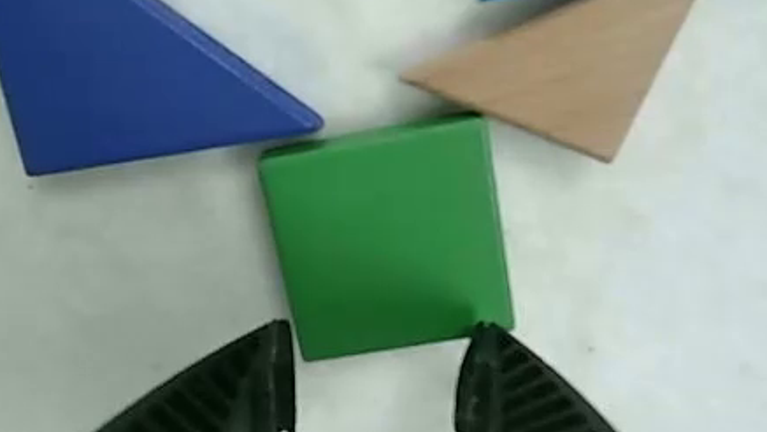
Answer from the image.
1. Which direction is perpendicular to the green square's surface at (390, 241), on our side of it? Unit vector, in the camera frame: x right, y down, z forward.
(-0.01, 0.32, -0.95)
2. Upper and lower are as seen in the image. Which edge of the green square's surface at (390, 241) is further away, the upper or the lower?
Lower.
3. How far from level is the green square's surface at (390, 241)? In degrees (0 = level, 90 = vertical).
1 deg.
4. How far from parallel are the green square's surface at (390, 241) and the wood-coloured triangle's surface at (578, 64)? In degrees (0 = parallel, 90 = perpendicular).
2 deg.
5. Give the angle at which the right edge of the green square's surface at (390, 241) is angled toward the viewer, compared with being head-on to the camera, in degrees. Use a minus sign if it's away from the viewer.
0
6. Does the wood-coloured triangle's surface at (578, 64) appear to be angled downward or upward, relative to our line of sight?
Down.
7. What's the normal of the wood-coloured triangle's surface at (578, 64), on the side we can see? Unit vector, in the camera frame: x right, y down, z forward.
(-0.04, 0.32, -0.95)
